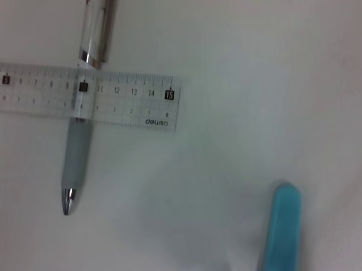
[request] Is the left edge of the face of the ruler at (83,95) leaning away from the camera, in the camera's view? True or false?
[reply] true
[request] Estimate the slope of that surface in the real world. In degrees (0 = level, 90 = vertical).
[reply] 8°
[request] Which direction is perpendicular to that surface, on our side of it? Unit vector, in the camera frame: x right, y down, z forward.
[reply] [-0.25, -0.04, -0.97]
